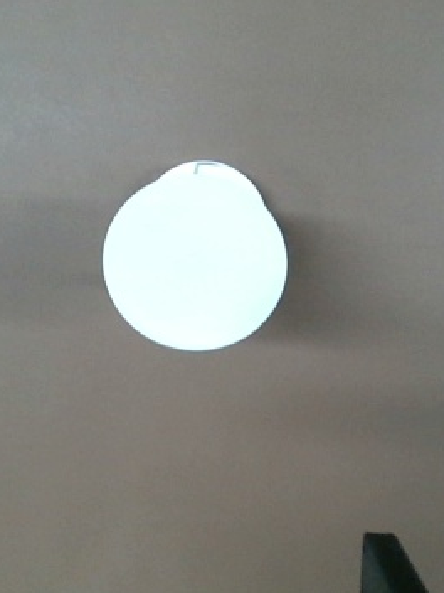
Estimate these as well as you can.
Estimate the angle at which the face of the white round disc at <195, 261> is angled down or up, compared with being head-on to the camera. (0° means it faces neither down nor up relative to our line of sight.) up by 10°
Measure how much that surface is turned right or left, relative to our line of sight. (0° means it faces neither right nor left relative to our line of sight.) right by 3°
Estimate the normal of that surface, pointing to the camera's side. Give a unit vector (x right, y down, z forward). [0.08, -0.12, -0.99]
